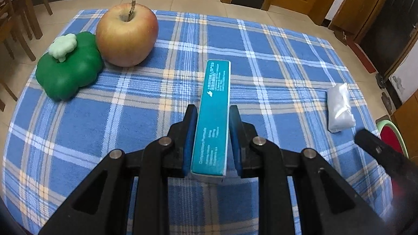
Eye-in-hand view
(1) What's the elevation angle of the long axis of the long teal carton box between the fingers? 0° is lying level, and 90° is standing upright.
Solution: 0°
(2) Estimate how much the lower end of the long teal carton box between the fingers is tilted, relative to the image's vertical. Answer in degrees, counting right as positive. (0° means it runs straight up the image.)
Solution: -6
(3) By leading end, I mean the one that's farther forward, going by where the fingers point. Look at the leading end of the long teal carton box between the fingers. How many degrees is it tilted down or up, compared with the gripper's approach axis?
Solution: 30° up
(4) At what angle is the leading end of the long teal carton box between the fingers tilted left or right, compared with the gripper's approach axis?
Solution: 6° right
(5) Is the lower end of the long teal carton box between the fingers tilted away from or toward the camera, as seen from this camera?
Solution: toward the camera
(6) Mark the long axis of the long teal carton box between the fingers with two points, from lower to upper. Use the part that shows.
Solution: (208, 177) and (219, 59)
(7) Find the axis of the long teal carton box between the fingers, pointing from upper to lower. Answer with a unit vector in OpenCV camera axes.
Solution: (-0.10, 0.88, -0.46)
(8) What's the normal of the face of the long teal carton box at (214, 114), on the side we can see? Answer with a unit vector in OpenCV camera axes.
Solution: (0.01, -0.46, -0.89)
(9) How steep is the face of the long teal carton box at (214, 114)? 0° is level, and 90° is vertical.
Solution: 10°
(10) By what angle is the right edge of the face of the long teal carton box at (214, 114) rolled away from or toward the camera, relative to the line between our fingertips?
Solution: 1° away from the camera
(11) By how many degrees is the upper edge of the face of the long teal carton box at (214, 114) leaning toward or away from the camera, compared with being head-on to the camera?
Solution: 28° away from the camera
